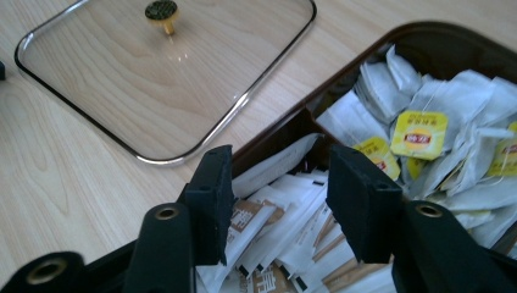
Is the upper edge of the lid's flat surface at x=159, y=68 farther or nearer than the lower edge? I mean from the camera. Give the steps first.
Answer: Normal (right, down, forward): [-0.03, -0.45, -0.89]
Result: Farther.
